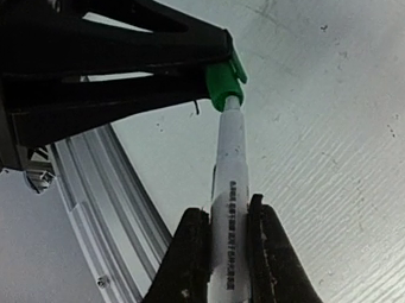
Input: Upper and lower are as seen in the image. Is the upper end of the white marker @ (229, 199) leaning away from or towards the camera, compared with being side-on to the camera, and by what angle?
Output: Away by 46°.
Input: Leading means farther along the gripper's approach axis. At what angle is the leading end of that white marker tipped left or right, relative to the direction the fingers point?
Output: Right by 2°.
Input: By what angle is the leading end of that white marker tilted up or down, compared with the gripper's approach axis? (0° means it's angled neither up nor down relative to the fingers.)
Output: Down by 5°.
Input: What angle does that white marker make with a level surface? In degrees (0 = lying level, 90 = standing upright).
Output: 35°.
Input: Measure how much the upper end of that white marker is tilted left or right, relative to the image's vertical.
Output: Right by 1°.
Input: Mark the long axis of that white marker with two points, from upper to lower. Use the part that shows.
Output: (232, 96) and (227, 302)
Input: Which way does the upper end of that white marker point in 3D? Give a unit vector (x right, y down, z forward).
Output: (0.07, -0.65, 0.76)
